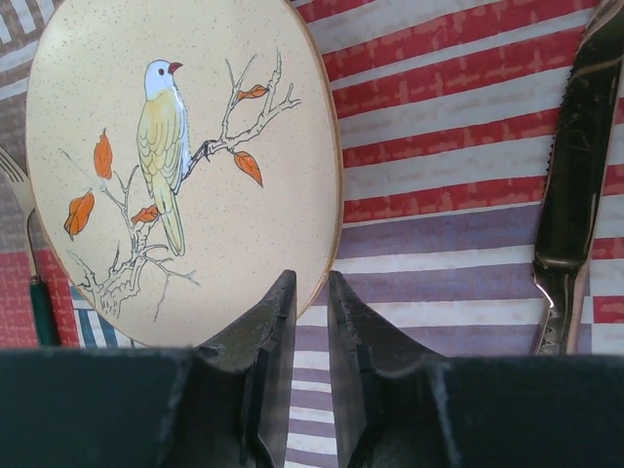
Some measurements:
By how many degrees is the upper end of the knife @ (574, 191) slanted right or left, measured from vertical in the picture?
8° right
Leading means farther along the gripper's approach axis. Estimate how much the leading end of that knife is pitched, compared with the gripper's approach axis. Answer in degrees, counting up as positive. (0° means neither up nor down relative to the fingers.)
51
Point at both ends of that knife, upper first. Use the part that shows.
(602, 1) and (550, 357)
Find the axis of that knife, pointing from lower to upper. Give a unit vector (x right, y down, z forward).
[0.00, -0.98, -0.21]
